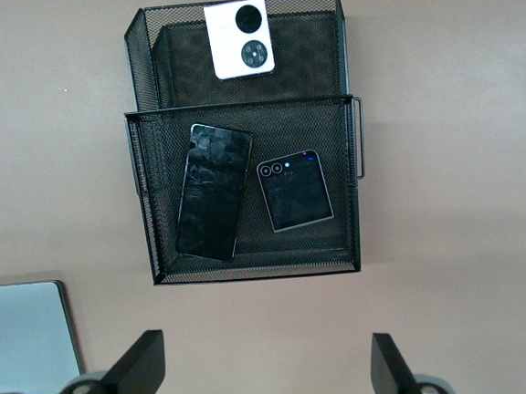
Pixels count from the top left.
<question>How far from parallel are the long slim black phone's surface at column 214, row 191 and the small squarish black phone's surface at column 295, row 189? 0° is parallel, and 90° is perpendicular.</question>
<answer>1 deg.</answer>
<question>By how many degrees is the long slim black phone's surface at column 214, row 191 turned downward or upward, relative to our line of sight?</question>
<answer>7 deg down.</answer>
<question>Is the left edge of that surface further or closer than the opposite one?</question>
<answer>Further.</answer>
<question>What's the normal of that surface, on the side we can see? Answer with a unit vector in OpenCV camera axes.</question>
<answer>x=-0.11, y=0.13, z=-0.98</answer>
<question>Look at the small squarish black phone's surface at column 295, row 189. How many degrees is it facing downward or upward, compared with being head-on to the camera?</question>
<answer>7 deg down.</answer>
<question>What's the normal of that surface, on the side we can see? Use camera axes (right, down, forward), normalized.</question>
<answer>x=-0.12, y=0.14, z=-0.98</answer>
